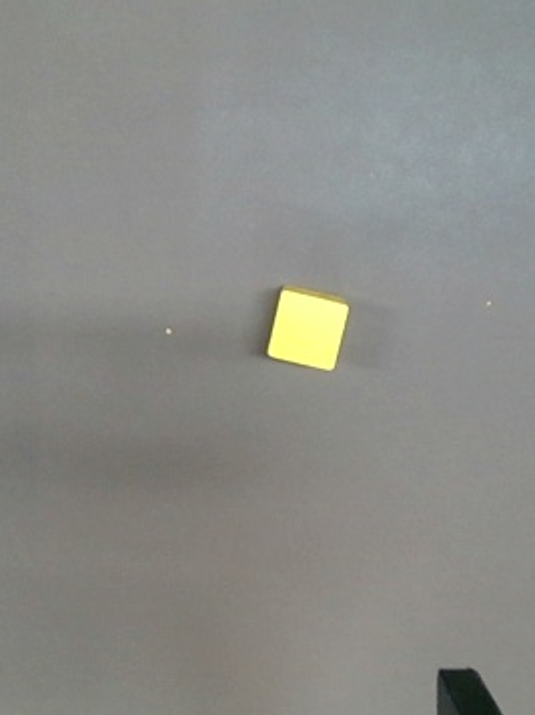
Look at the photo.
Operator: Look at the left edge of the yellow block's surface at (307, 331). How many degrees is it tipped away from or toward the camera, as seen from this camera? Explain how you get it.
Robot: Normal (right, down, forward): (-0.12, 0.11, -0.99)
Result: Away by 4°.
